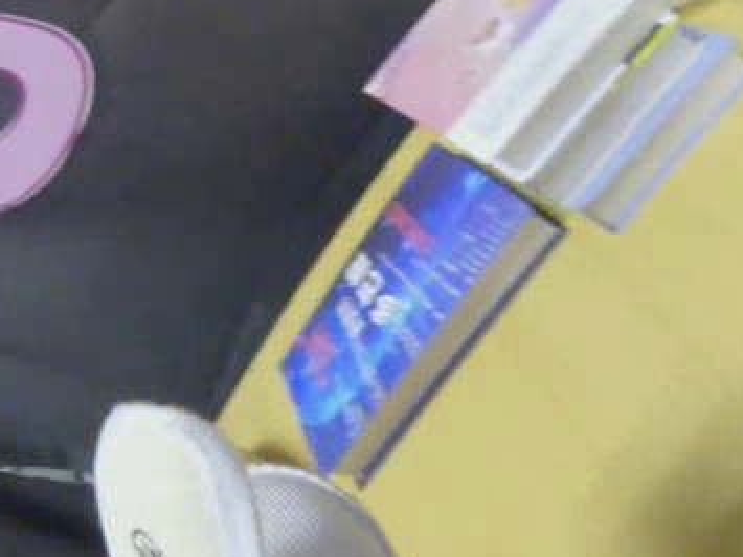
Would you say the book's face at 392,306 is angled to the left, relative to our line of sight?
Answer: Yep
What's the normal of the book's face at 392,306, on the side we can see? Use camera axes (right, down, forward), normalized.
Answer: (-0.79, -0.37, -0.50)
